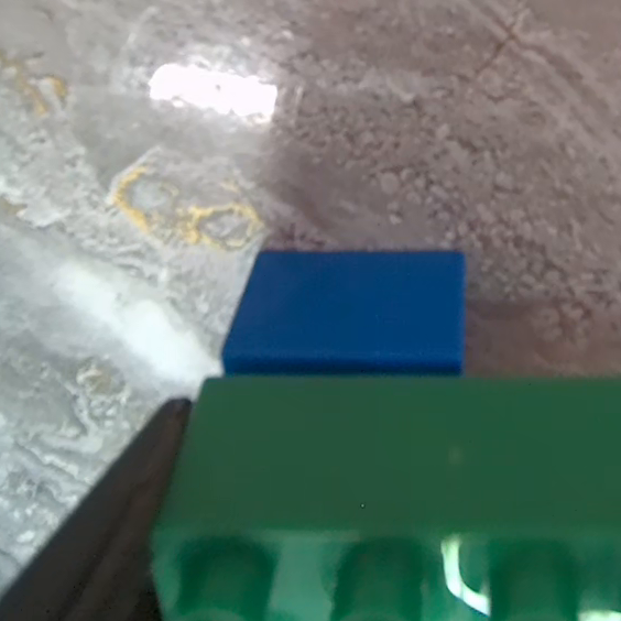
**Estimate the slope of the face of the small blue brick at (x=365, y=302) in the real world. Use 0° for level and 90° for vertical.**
85 degrees

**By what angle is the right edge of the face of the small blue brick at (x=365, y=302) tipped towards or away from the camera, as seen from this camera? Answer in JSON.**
{"direction": "towards", "degrees": 6}

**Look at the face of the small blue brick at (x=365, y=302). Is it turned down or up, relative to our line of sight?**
up

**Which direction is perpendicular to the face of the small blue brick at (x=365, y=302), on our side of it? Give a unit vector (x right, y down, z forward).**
x=-0.12, y=-0.67, z=-0.73

